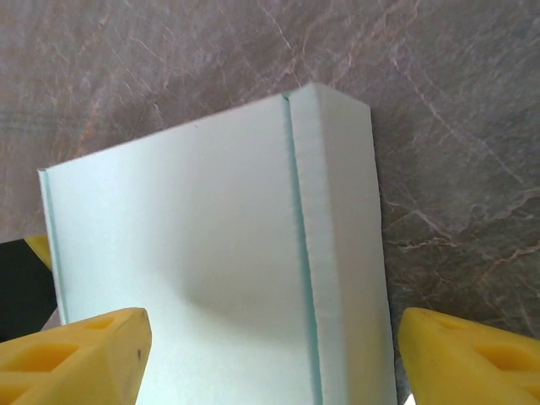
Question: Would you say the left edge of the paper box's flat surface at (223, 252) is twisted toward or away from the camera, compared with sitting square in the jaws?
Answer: away

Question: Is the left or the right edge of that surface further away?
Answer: left

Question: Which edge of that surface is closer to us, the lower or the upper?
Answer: upper

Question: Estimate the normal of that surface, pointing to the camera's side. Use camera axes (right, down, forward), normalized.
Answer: [-0.58, 0.10, -0.81]

